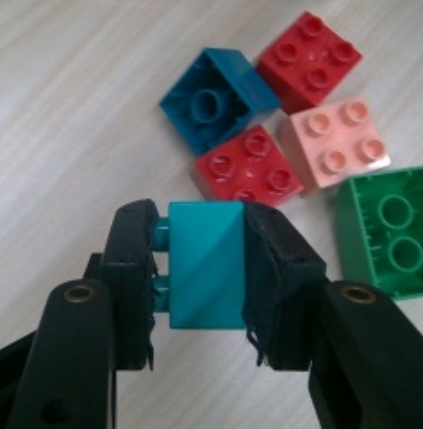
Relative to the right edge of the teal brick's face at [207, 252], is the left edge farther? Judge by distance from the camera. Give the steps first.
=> Normal (right, down, forward): [0.19, -0.15, -0.97]
Result: no
